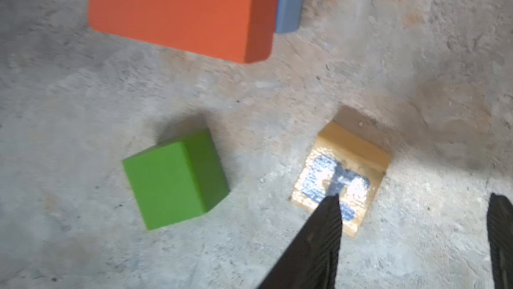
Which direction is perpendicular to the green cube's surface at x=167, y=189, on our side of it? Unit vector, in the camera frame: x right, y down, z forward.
[-0.52, 0.36, -0.77]

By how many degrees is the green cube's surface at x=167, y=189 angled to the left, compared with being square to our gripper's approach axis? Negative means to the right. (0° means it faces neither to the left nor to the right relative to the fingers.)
7

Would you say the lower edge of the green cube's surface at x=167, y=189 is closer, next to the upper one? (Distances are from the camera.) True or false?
false

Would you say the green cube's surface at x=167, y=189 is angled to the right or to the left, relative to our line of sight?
to the left

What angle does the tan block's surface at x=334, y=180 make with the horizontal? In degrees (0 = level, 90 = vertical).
2 deg

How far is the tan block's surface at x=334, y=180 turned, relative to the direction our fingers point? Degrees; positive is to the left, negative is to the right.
9

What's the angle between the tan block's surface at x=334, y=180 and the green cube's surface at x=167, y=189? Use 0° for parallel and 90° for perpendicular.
2 deg

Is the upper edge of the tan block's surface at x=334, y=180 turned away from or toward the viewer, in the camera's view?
toward the viewer

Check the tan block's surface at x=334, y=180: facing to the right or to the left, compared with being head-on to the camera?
to the left

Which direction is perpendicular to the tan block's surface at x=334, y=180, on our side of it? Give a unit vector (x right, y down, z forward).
[-0.55, 0.33, -0.77]

